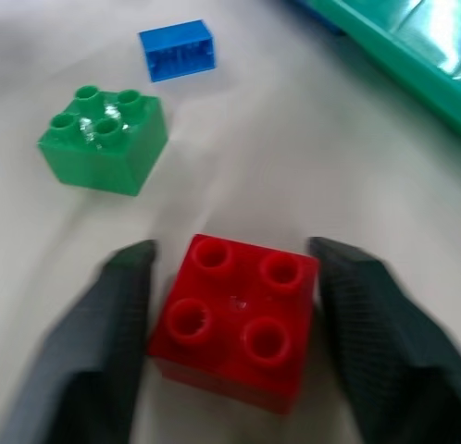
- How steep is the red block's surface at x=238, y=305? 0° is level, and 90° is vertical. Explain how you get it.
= Normal (right, down, forward): x=-0.07, y=-0.59, z=-0.80
Up: x=-0.05, y=-0.60, z=-0.80
Result: 1°
